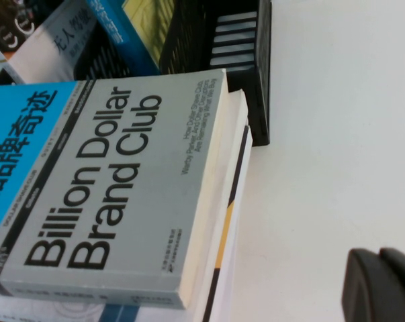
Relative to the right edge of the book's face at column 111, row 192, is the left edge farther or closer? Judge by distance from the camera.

Farther

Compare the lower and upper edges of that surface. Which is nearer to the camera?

Lower

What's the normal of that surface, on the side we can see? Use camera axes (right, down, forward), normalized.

x=-0.23, y=-0.63, z=-0.74

